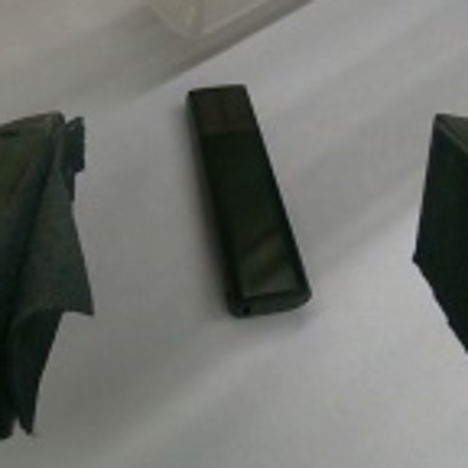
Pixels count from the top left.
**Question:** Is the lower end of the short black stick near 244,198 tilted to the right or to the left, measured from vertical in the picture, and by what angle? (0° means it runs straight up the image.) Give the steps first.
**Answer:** Ends: lower 273,313; upper 214,84
Result: 15 degrees to the right

